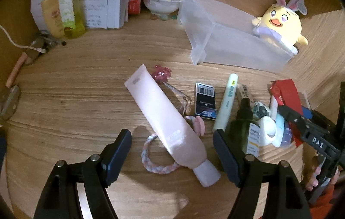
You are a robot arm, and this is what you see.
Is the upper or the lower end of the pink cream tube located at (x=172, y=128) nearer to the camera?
Lower
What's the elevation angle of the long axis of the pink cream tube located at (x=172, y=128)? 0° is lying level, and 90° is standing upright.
1 degree
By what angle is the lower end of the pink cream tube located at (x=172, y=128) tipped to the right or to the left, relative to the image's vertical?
Right by 36 degrees
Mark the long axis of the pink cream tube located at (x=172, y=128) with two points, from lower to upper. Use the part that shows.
(x=214, y=183) and (x=132, y=71)
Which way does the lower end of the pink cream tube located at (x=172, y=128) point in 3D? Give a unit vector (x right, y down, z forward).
[0.58, 0.77, -0.25]
